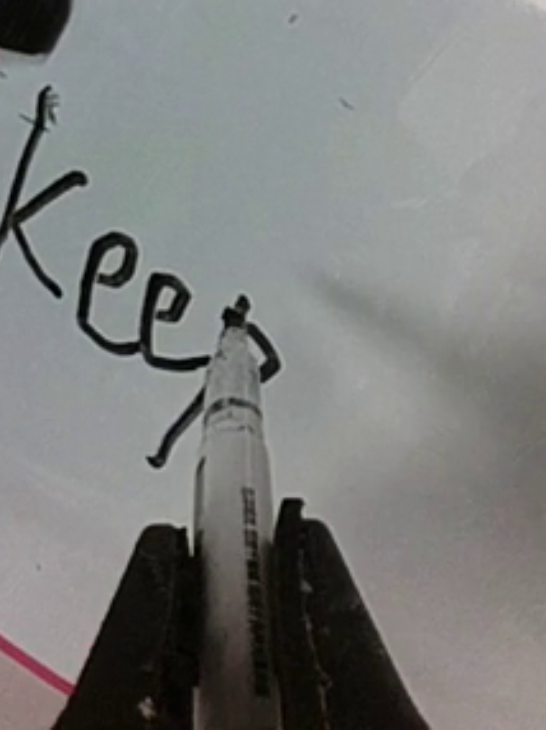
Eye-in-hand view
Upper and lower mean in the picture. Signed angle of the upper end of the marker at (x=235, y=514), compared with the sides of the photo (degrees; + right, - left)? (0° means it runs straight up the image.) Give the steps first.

Ends: upper (x=236, y=299); lower (x=233, y=729)
Result: 0

